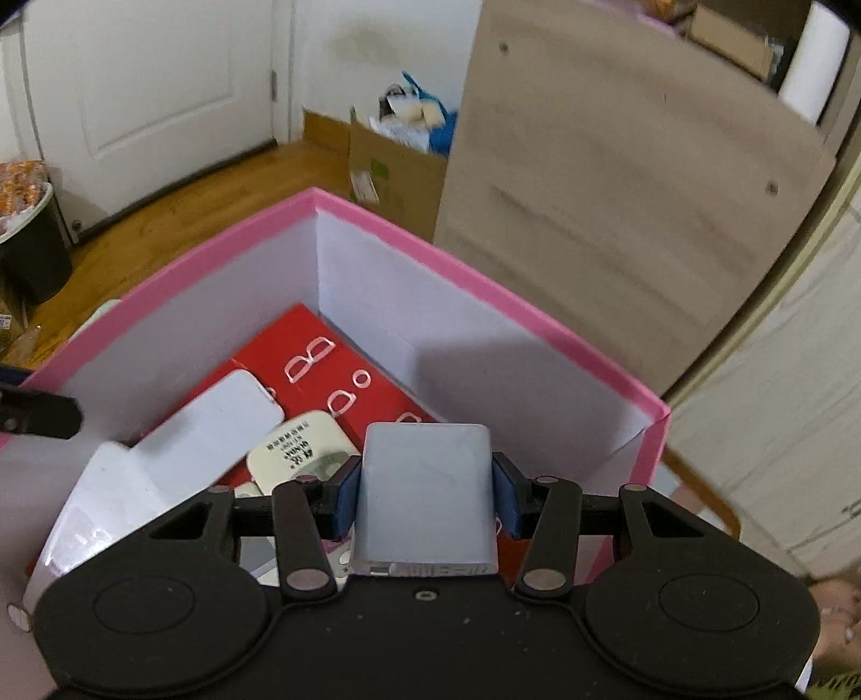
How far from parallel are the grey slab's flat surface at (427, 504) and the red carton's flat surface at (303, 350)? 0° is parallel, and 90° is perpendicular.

23°

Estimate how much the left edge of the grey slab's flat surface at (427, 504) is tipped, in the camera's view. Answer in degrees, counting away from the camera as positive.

-1

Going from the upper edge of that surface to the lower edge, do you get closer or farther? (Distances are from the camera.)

closer

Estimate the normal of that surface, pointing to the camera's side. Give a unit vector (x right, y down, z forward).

[0.03, -0.72, -0.69]

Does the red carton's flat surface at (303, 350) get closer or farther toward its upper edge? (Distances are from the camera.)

farther

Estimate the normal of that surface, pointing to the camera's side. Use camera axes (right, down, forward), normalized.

[0.28, -0.45, -0.85]

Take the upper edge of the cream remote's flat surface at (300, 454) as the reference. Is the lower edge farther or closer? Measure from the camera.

closer

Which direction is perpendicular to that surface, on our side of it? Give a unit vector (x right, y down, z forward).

[0.18, -0.56, -0.81]

